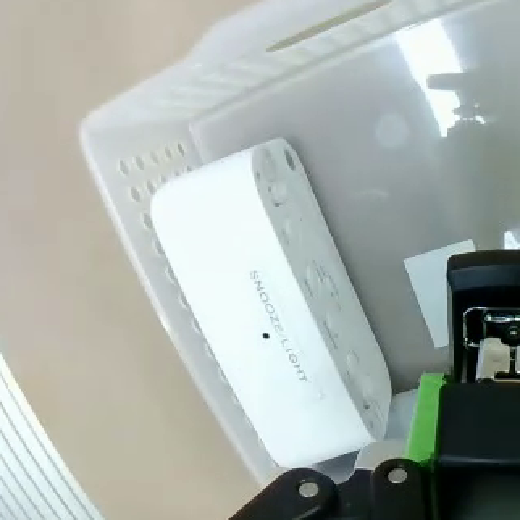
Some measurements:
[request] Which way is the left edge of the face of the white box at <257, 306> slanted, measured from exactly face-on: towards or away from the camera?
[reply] Away
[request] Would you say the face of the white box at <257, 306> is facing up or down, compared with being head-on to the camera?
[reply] Down
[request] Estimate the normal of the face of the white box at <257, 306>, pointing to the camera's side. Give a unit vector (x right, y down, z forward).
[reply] (-0.33, 0.27, -0.90)
